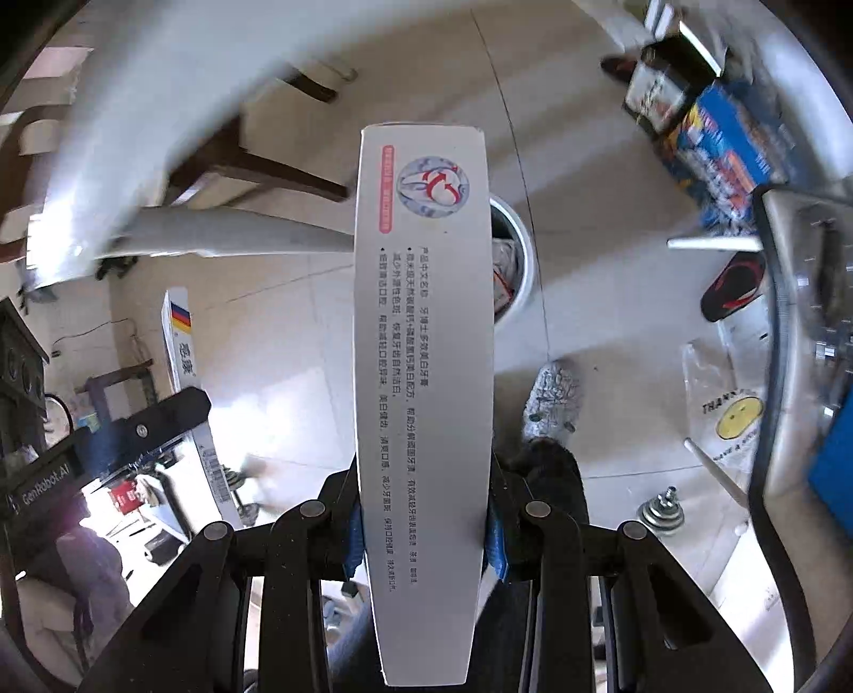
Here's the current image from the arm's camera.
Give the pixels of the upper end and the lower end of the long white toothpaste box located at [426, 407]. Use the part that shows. [426, 123] and [425, 687]
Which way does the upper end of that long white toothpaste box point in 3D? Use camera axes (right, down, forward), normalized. (0.00, -1.00, -0.05)
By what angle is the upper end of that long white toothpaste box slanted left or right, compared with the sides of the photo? 0°
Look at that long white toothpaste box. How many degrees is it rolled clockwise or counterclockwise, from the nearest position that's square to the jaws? 0°
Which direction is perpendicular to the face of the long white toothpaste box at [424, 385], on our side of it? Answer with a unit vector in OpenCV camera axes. (0.09, 0.05, -1.00)
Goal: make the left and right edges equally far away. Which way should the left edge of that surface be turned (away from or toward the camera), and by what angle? turn it away from the camera by 5°
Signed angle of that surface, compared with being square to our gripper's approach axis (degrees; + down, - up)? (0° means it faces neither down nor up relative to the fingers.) -9
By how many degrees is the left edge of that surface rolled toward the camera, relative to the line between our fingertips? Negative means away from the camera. 4
